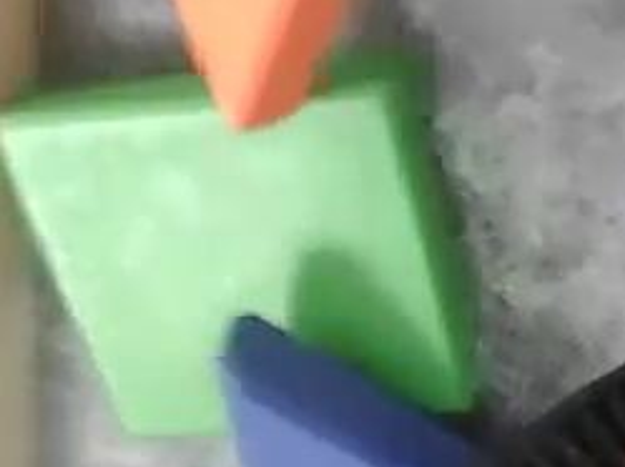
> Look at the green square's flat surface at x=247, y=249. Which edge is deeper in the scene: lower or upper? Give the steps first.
Normal (right, down, forward): [-0.35, 0.45, -0.82]
Result: Lower
